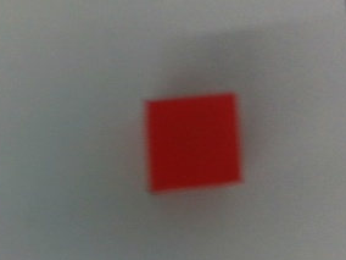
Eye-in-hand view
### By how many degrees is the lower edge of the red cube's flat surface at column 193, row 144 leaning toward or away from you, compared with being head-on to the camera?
toward by 4°

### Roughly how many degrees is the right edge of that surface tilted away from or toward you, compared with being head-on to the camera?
away by 5°

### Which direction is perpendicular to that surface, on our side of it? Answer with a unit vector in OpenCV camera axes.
[0.06, -0.09, -0.99]

